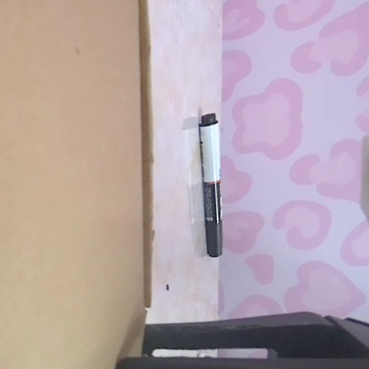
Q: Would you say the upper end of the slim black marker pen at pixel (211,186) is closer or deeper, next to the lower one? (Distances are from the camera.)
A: Closer
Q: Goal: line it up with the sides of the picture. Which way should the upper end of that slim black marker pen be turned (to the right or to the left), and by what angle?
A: Turn it 2° right
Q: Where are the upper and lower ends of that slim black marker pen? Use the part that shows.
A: (209,113) and (214,257)
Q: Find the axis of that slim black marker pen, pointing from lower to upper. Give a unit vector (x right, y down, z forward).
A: x=-0.10, y=-0.96, z=-0.27
